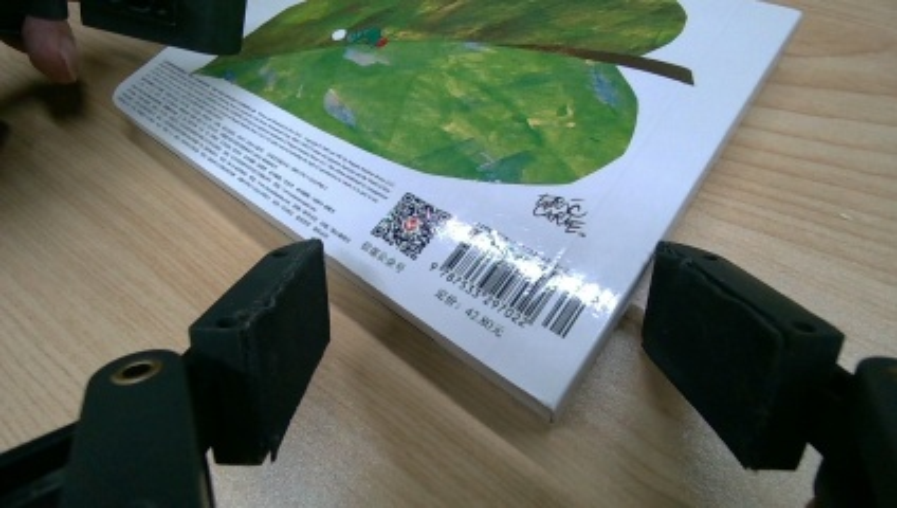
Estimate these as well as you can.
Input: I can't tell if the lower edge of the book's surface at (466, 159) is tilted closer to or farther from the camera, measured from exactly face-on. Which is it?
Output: Closer.
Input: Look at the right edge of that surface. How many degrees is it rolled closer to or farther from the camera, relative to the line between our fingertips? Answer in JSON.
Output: {"direction": "closer", "degrees": 10}
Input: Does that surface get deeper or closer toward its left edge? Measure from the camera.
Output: Deeper.
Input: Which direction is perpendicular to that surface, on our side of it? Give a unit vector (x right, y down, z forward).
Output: x=-0.17, y=-0.45, z=-0.87
